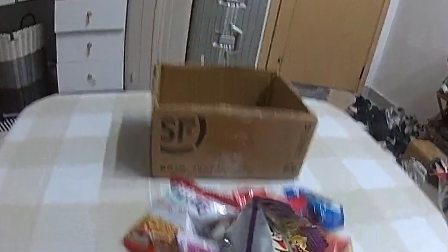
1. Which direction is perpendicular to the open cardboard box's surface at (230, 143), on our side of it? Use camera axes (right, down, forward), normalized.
[0.14, 0.50, -0.85]
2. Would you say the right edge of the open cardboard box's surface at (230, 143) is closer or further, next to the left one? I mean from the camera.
further
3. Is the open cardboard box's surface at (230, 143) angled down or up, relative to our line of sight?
down
